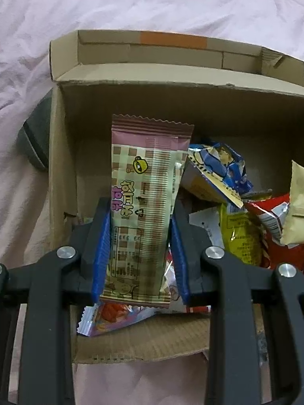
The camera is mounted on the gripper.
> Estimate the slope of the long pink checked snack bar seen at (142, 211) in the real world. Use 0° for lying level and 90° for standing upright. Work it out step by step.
Ends: upper (154, 117); lower (129, 304)
Axis, lower to upper (right, down, forward): x=0.13, y=-0.97, z=-0.19
Up: x=0.16, y=-0.36, z=-0.92
Result: 33°
